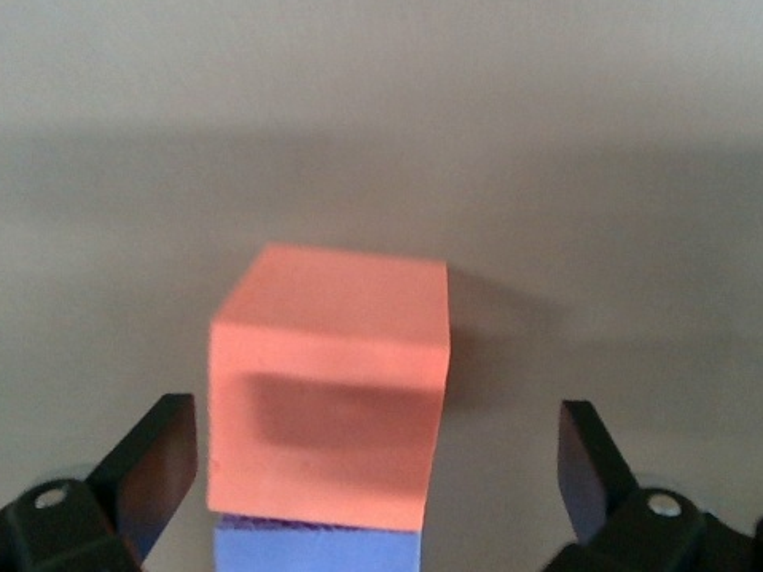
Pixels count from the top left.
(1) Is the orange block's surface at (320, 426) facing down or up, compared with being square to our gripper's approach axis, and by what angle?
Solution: 11 degrees down
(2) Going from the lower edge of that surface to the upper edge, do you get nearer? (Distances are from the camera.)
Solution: Yes
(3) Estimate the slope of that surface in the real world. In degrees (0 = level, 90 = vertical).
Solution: 2 degrees
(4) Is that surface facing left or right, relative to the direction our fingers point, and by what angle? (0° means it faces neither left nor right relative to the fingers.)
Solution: 0 degrees
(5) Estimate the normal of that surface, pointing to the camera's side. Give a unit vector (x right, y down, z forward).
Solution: [-0.05, 0.41, -0.91]
